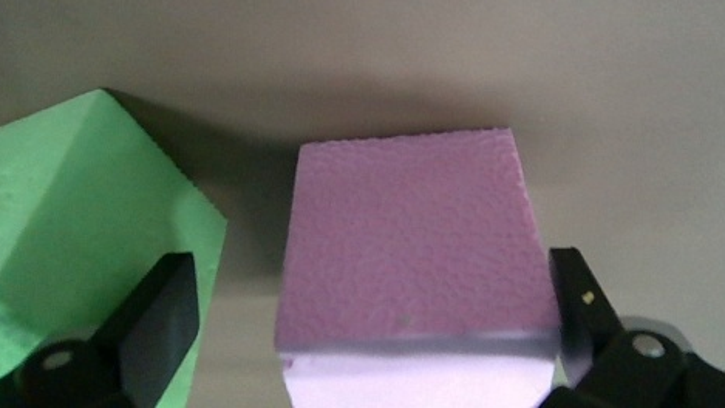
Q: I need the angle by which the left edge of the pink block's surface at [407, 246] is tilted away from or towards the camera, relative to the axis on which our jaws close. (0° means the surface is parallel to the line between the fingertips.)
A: 2° away
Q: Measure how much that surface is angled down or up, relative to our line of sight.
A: 37° up
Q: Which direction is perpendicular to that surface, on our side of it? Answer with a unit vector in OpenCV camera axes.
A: (-0.09, -0.66, -0.75)
